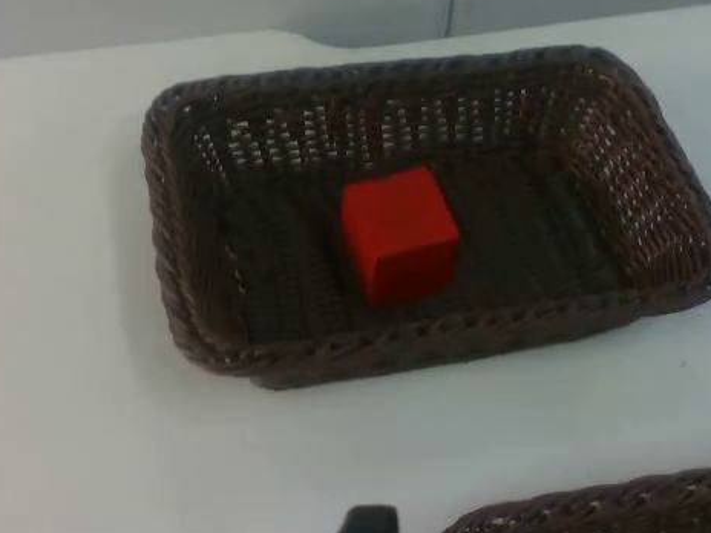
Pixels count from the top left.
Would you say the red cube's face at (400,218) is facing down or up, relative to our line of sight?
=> Up.
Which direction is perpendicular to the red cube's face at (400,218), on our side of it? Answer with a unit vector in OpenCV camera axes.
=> x=0.03, y=-0.56, z=-0.83
